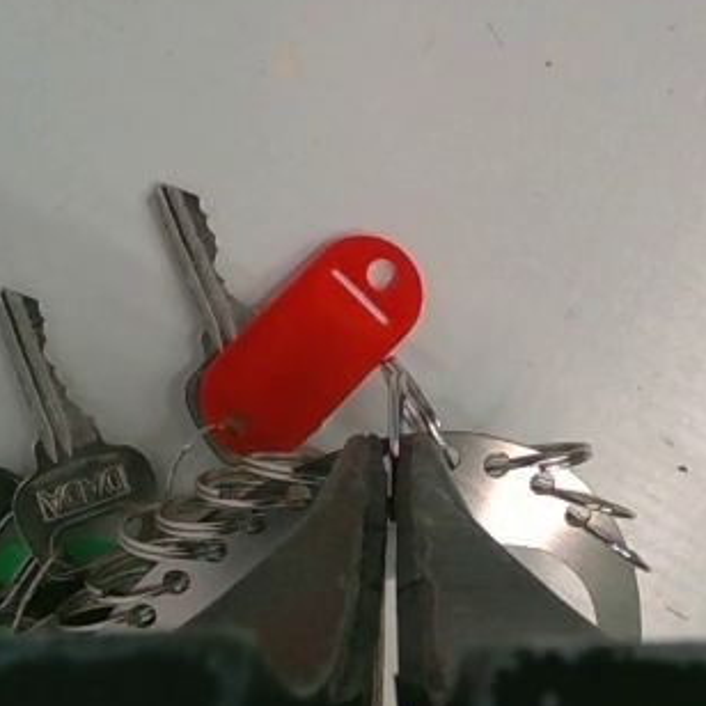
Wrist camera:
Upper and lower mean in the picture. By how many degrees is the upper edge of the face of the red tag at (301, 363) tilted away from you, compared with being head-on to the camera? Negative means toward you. -3
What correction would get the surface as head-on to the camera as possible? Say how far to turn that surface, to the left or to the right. 0 deg
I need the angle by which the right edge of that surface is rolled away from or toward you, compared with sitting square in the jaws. away by 6 deg
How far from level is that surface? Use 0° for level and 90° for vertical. 3 deg
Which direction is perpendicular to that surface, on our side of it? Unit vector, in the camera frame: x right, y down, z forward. x=0.05, y=0.04, z=-1.00
